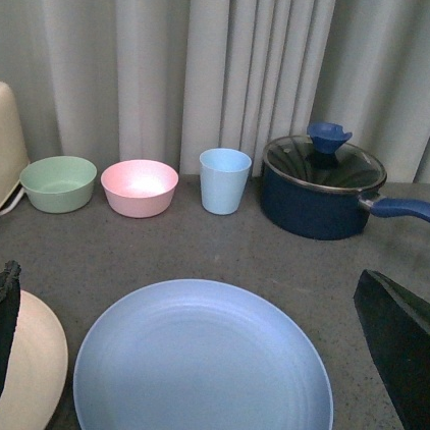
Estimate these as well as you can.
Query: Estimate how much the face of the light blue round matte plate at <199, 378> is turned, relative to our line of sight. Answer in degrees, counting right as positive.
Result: 6
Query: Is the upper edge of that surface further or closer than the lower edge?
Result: further
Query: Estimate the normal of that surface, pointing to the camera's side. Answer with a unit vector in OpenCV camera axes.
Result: x=0.10, y=-0.82, z=-0.57
